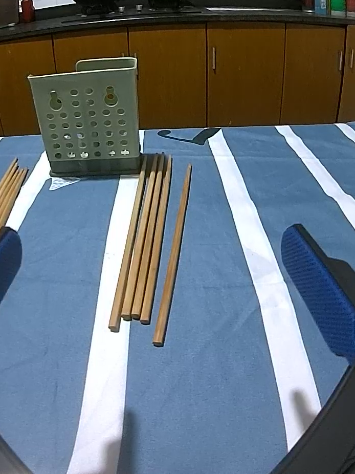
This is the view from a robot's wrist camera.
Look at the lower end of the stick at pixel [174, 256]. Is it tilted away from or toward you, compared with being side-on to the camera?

toward me

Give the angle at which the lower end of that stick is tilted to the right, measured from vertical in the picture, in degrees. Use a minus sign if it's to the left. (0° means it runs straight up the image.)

-10

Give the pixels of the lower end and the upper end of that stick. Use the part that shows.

[157, 346] and [189, 164]

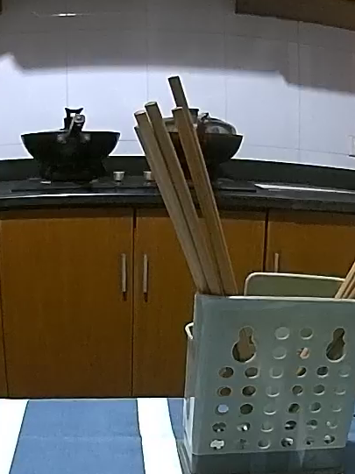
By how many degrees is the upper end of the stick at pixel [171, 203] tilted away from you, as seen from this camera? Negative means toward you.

-22

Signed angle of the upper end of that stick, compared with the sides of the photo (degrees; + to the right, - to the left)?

-20

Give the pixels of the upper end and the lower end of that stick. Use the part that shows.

[136, 113] and [204, 294]

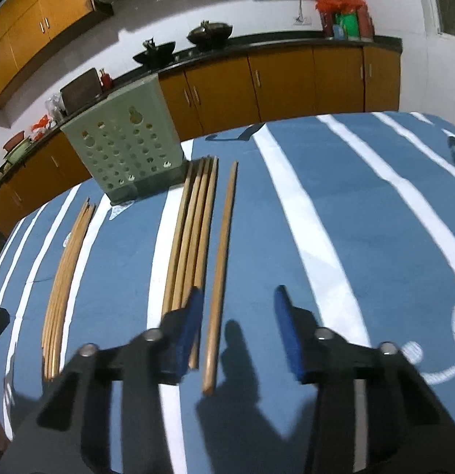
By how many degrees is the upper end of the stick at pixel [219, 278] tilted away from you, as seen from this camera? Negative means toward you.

40

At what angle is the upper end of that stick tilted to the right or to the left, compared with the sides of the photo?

to the right by 7 deg

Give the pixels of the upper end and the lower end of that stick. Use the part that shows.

[234, 161] and [207, 395]

